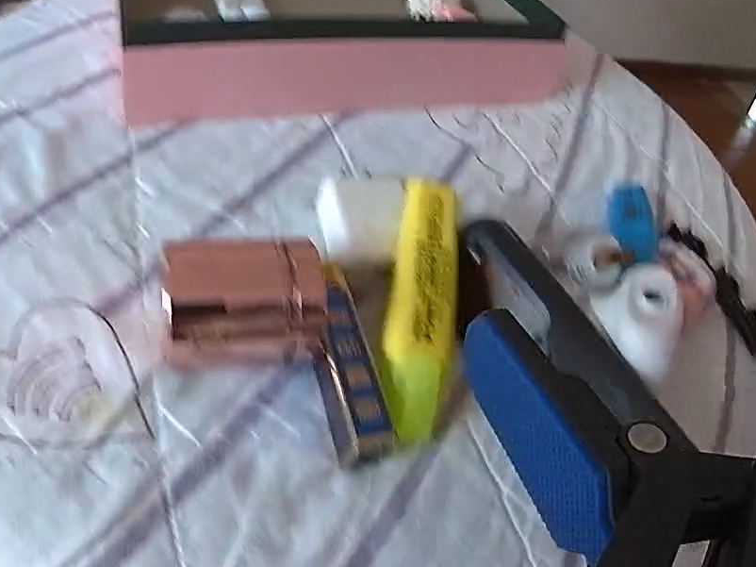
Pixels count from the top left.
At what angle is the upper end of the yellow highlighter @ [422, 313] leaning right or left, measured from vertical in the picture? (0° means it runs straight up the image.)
5 deg right

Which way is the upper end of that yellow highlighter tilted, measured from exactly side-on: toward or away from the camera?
away from the camera

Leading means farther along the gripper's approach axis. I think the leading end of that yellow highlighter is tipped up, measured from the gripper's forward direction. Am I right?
yes

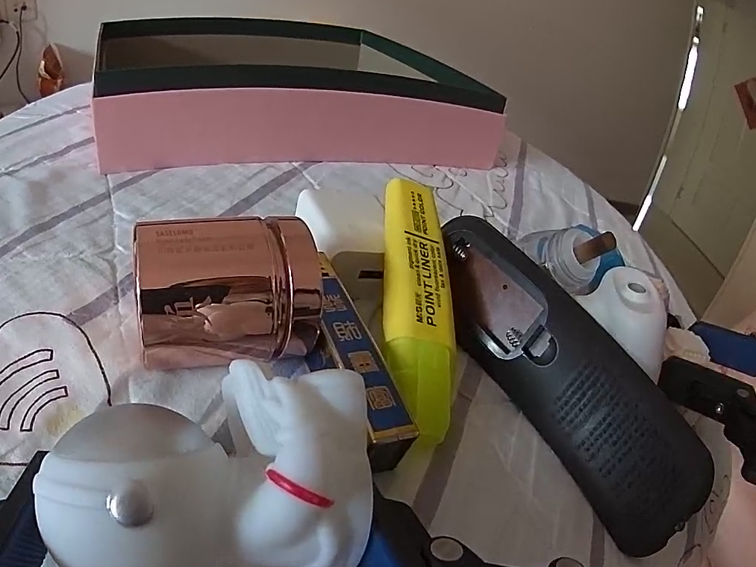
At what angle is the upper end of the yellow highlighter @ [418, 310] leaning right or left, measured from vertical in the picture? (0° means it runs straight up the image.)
4 deg left

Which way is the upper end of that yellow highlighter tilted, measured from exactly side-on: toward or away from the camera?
away from the camera

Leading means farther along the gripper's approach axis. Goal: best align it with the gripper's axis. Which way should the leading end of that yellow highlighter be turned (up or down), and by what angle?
turn it 47 deg down

